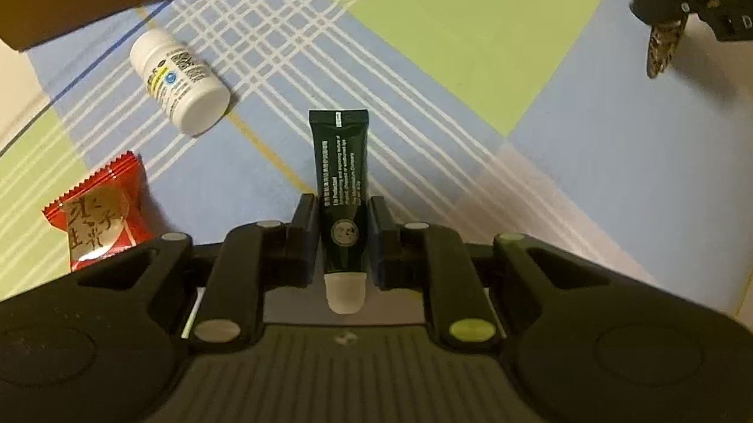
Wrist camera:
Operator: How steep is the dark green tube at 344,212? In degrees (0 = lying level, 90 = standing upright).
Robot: 8°
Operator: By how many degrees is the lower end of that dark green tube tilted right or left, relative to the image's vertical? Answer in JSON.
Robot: {"direction": "right", "degrees": 1}
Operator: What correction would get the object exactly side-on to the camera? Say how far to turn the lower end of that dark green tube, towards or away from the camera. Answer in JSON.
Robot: {"turn": "away", "degrees": 2}
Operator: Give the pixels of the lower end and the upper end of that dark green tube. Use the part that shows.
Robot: 345,314 and 343,109
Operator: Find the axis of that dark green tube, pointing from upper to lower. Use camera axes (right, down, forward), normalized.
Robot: [0.02, 1.00, -0.04]
